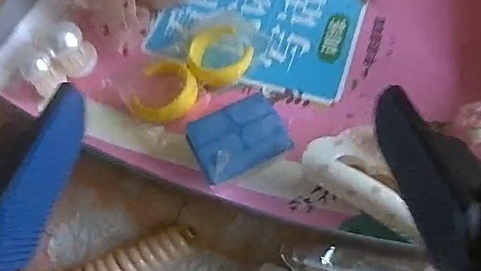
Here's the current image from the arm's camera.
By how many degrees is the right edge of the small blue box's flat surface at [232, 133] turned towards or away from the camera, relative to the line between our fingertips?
Towards by 8°.
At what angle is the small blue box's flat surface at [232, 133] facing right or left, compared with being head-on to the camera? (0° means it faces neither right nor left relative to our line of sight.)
Left by 9°.
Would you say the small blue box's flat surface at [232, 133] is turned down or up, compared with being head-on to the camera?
Up.
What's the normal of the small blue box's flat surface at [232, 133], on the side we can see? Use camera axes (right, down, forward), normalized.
(-0.13, -0.45, -0.88)
